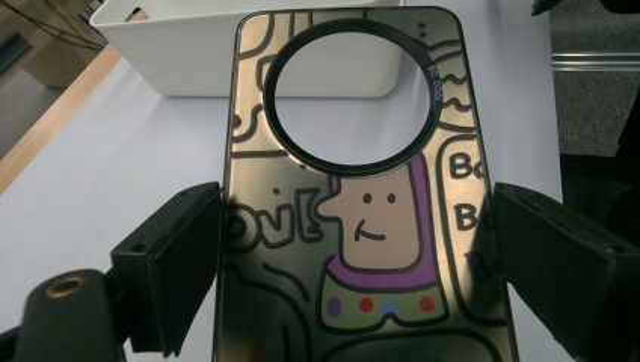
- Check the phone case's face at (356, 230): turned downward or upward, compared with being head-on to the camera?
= Upward
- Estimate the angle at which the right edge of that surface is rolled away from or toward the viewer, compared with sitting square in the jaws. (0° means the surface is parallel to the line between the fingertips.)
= 2 deg toward the viewer
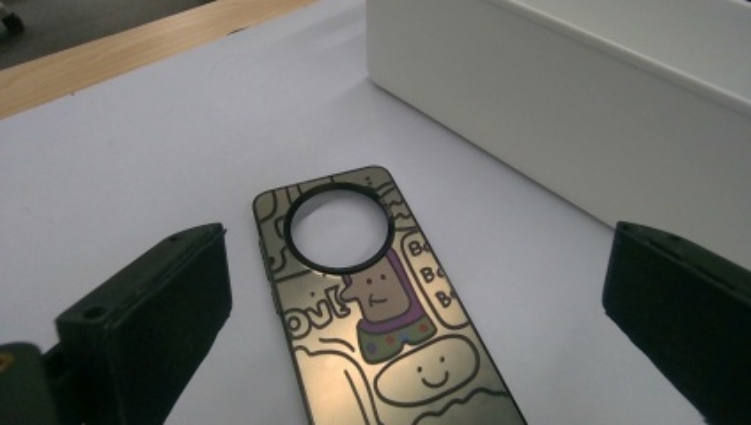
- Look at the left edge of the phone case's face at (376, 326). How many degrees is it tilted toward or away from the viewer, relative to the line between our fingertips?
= 3 deg toward the viewer
